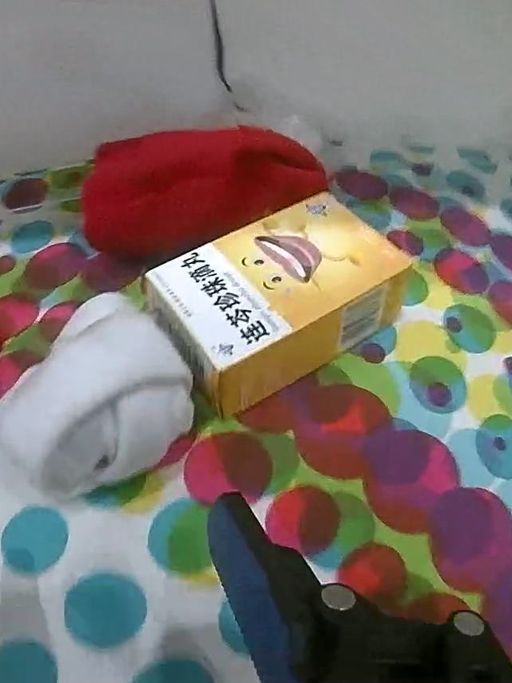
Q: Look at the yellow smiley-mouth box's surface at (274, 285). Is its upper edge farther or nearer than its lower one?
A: Farther.
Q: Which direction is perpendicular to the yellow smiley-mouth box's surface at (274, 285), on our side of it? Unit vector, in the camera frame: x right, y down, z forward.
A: x=0.02, y=-0.61, z=-0.79
